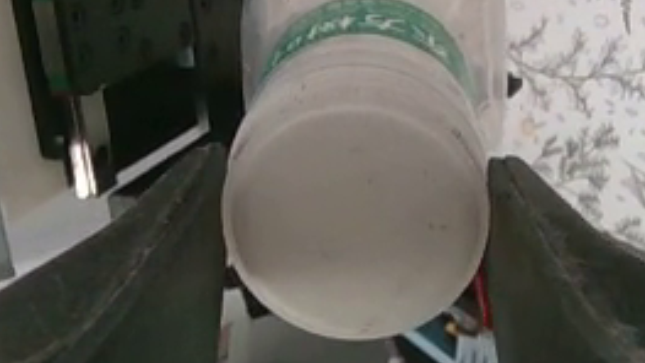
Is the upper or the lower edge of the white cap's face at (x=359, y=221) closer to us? upper
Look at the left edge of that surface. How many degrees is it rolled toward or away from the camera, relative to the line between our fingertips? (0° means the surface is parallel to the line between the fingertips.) 3 degrees away
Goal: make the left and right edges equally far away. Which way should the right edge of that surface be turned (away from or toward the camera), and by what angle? turn it 4 degrees away from the camera
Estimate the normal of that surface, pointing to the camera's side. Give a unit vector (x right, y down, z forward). x=-0.10, y=0.40, z=-0.91
